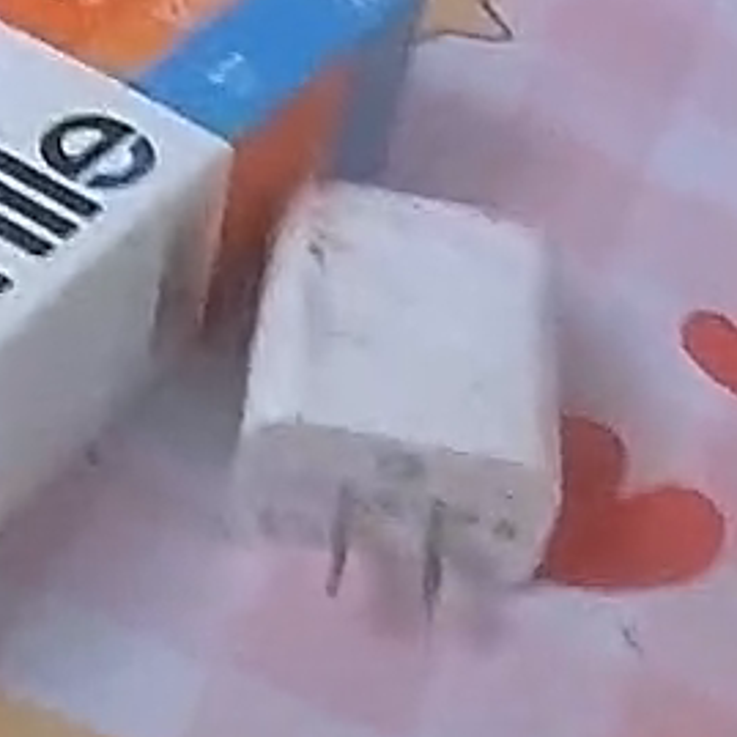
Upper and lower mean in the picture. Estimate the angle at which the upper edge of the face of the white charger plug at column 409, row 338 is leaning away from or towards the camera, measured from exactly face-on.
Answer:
away by 45°
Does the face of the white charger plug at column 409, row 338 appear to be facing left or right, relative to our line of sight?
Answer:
right
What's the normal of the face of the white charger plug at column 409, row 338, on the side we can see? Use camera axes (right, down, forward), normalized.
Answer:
(0.20, -0.68, -0.70)
